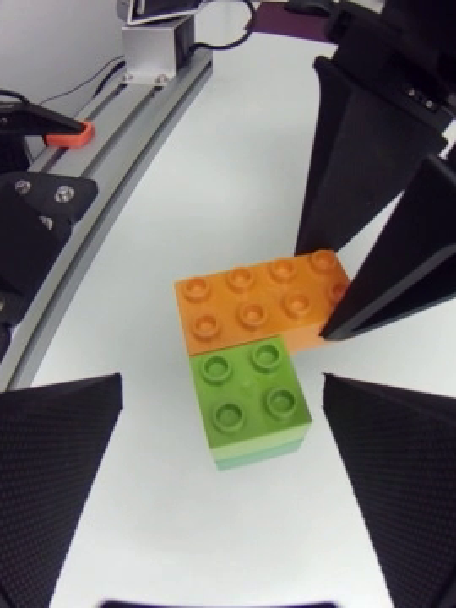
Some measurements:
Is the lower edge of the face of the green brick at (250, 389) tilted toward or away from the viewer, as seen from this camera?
toward

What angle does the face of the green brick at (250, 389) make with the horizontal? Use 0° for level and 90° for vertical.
5 degrees

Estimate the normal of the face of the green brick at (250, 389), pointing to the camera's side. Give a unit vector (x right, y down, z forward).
x=-0.04, y=-0.56, z=-0.82

